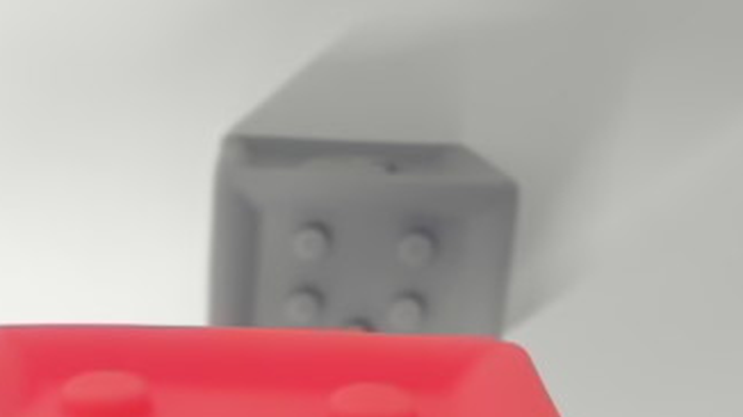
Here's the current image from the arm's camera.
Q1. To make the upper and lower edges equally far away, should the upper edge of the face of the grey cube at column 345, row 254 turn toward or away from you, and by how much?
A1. turn it away from me by 12°

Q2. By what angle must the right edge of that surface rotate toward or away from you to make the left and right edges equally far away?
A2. turn it toward me by 3°

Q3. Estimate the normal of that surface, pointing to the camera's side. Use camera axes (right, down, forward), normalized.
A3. x=0.08, y=0.17, z=-0.98

